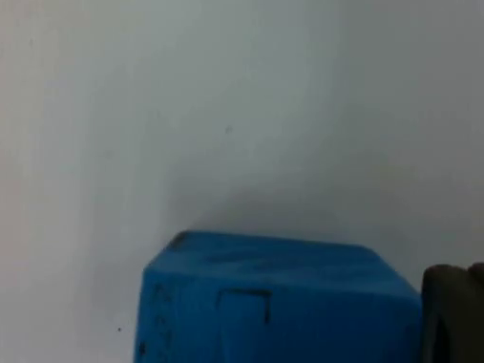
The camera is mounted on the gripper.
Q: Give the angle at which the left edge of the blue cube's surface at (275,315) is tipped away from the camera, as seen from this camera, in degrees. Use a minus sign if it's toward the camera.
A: 0
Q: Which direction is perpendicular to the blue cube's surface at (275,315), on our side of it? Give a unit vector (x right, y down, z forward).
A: x=-0.06, y=-0.06, z=-1.00
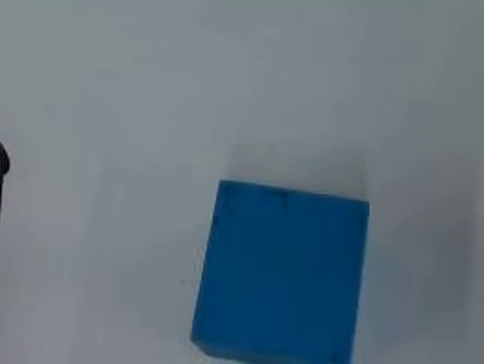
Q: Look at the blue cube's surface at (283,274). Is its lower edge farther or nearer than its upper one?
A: Nearer.
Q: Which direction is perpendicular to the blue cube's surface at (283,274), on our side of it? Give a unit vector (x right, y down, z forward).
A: x=-0.09, y=-0.25, z=-0.96
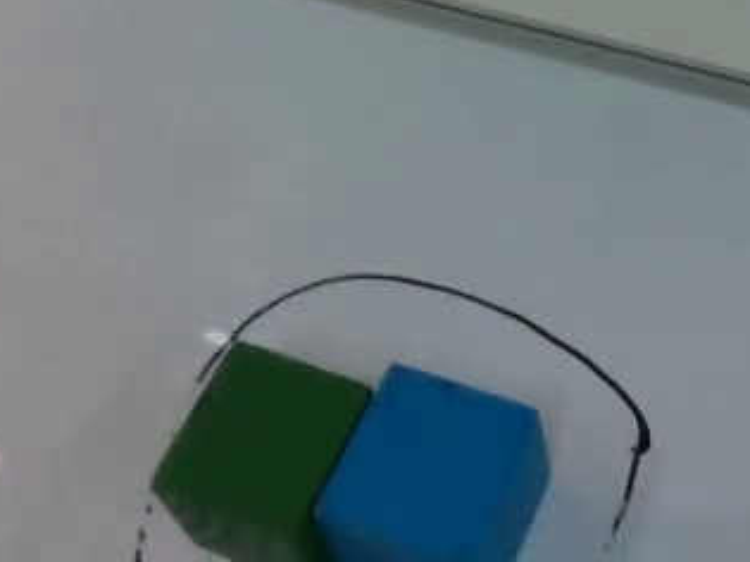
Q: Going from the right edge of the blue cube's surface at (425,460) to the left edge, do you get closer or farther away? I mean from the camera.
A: Farther away.
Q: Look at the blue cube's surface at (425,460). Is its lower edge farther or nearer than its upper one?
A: Nearer.
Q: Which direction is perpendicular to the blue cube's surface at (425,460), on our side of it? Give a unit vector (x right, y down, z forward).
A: x=-0.15, y=-0.53, z=-0.84
